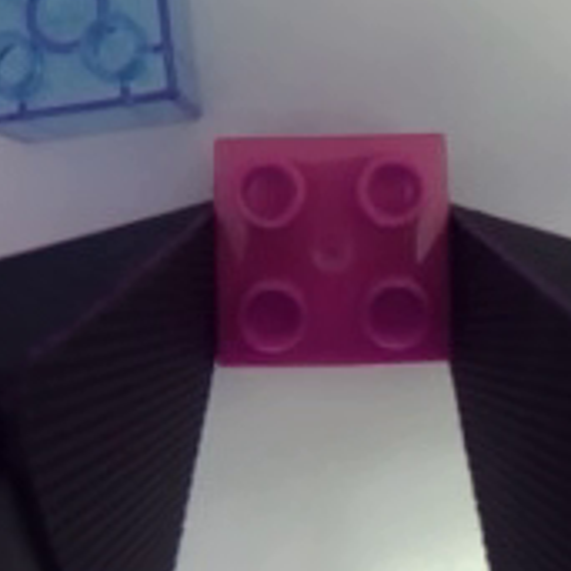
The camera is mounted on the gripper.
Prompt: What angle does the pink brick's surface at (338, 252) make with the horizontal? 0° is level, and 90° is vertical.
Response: 7 degrees.

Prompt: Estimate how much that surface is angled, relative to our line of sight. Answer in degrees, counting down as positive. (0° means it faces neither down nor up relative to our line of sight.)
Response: 9

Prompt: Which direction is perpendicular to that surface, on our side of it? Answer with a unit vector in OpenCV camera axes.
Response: [-0.10, 0.19, -0.98]

